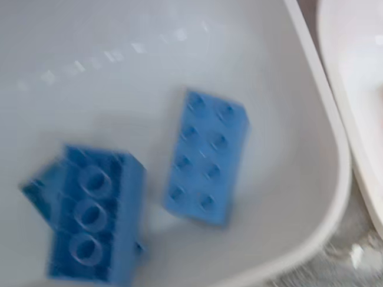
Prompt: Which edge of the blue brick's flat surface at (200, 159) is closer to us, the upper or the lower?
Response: Lower

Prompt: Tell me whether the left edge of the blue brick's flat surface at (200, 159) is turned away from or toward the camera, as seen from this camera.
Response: Away

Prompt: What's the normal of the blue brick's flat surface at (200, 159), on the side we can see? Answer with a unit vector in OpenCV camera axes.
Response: (-0.29, -0.30, -0.91)

